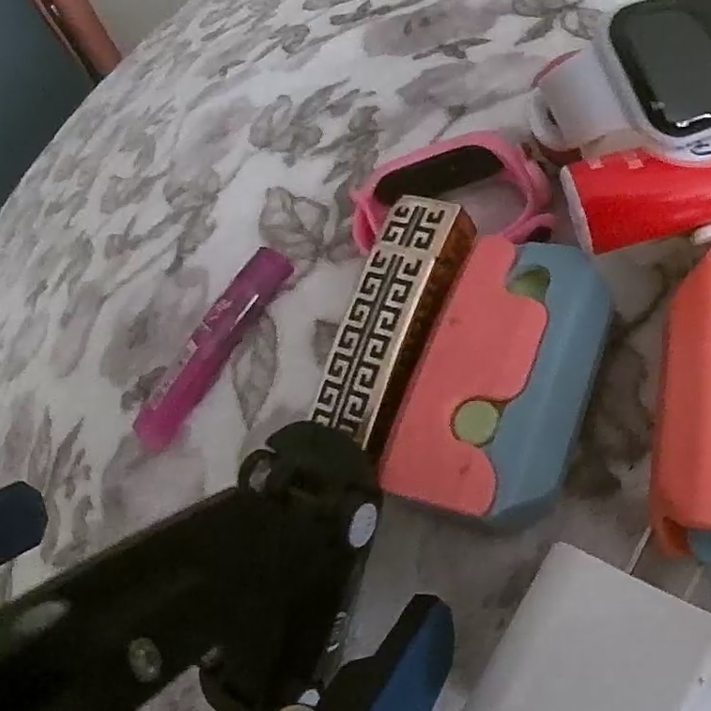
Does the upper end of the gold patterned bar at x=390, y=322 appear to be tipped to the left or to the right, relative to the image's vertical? right
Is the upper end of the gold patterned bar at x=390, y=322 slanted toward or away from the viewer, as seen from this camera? away
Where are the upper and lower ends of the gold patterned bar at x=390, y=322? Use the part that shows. x=446, y=200 and x=343, y=448
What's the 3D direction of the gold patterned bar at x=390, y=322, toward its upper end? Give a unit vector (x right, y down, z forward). (0.36, -0.93, 0.09)
